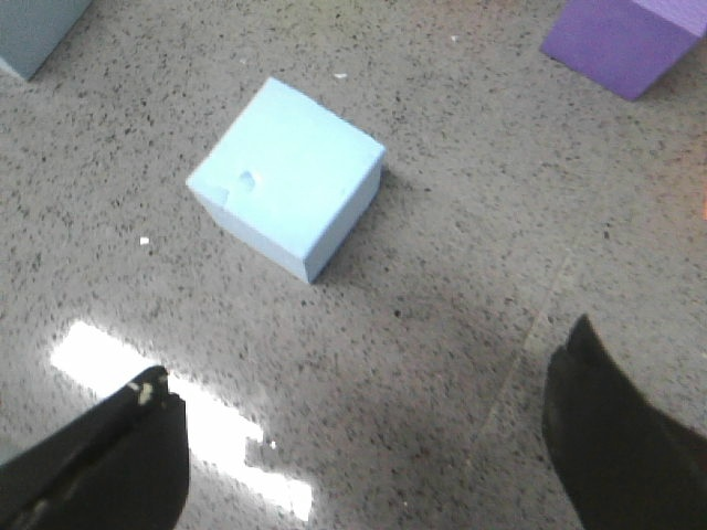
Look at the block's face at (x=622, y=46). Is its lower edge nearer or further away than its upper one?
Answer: further away
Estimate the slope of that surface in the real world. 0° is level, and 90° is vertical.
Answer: 89°
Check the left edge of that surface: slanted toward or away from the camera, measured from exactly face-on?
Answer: away
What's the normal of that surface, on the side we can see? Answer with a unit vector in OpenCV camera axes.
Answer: (-0.54, 0.82, -0.18)
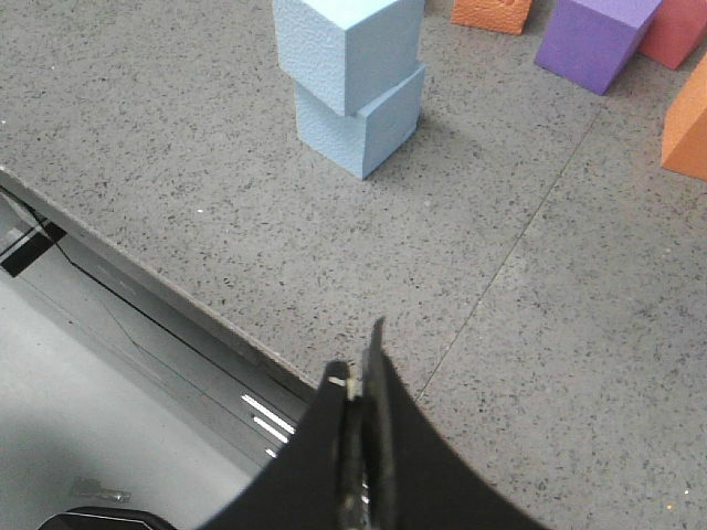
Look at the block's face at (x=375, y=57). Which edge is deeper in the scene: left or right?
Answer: right
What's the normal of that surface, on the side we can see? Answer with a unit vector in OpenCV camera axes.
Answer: (0.68, 0.64, -0.36)
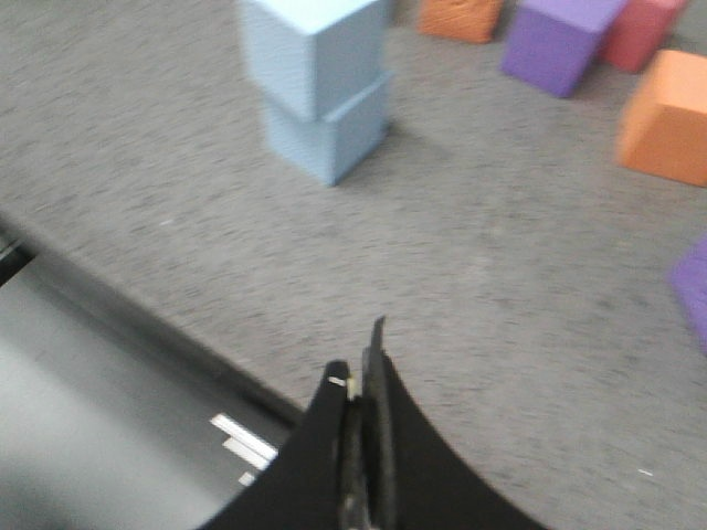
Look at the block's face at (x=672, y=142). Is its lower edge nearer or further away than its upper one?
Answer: further away
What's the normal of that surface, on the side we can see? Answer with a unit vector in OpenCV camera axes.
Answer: (-0.33, 0.80, -0.50)
